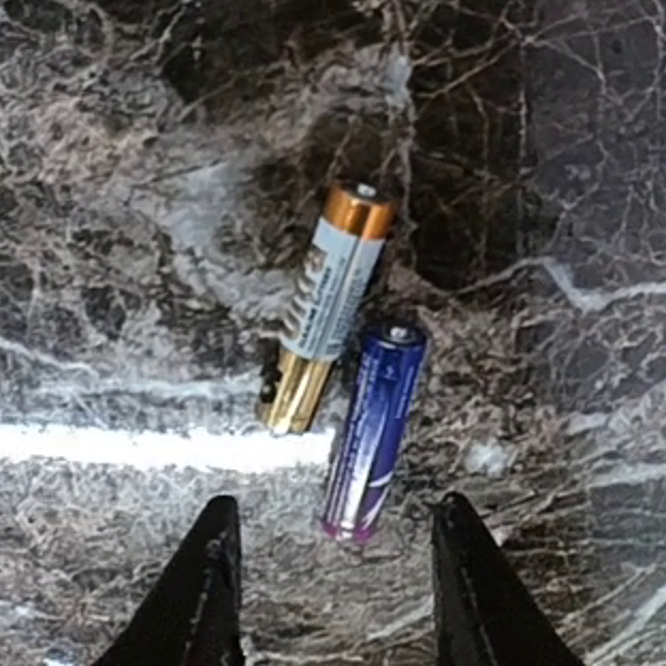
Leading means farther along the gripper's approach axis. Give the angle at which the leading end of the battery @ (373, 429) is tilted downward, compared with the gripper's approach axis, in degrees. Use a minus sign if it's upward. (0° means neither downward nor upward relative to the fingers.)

-73

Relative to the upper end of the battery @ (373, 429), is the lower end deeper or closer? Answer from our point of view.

deeper

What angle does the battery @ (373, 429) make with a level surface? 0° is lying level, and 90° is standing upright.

4°

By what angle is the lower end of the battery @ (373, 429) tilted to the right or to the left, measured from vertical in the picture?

15° left

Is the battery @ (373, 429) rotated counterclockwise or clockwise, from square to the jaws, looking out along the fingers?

CW

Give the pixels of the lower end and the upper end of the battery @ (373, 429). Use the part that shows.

(343, 540) and (402, 317)

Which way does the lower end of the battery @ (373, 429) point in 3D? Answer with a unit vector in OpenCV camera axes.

x=-0.20, y=0.91, z=0.38

